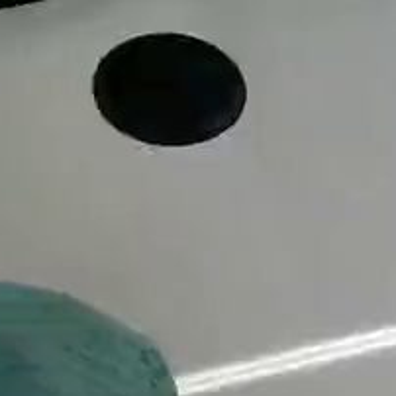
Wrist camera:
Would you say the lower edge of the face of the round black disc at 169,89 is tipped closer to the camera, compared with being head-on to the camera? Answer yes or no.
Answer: Yes.
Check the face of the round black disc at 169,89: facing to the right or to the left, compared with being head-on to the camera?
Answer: To the right.
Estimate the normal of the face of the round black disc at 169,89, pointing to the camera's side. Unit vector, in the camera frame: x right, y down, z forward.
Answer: [0.22, -0.69, -0.69]
